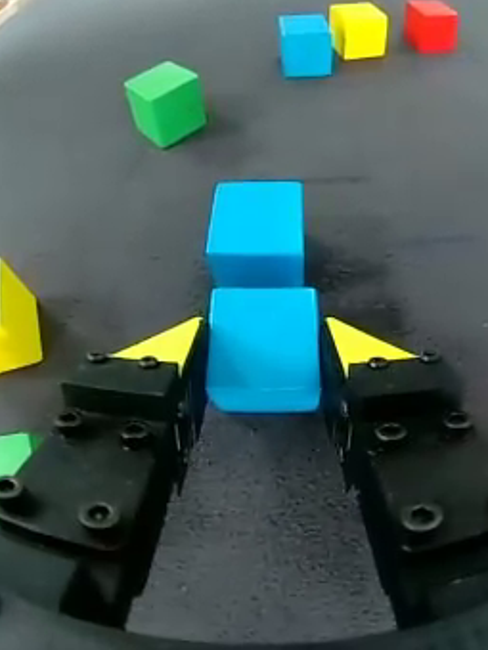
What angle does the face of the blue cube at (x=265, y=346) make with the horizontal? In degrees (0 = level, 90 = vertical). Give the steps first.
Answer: Normal (right, down, forward): x=-0.08, y=-0.40, z=-0.91
Up: x=-0.11, y=-0.42, z=-0.90
Result: 2 degrees
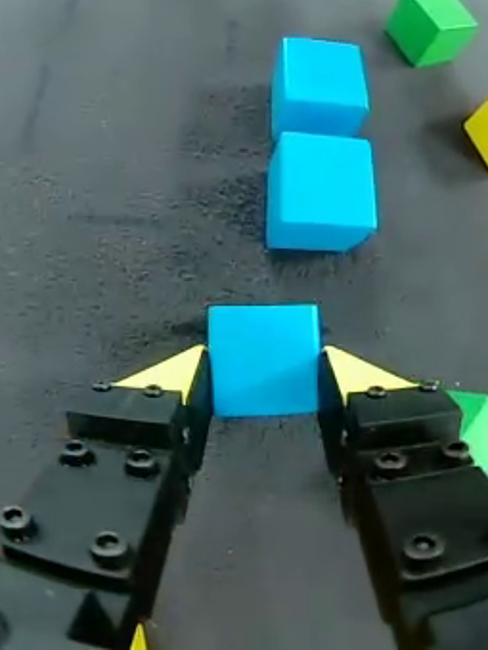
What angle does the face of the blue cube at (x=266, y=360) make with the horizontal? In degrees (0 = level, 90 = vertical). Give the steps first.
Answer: Normal (right, down, forward): x=0.02, y=-0.07, z=-1.00
Up: x=0.08, y=-0.06, z=-0.99
Result: 4 degrees
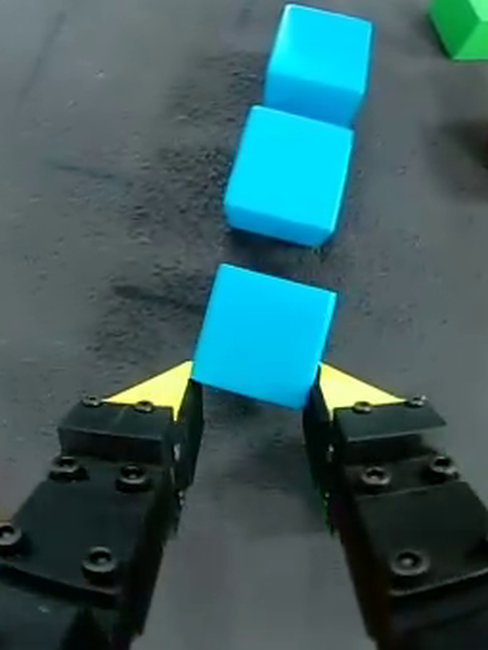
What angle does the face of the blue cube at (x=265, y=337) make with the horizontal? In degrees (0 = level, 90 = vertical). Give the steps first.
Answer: Normal (right, down, forward): x=-0.05, y=-0.01, z=-1.00
Up: x=-0.01, y=0.04, z=-1.00
Result: 4 degrees
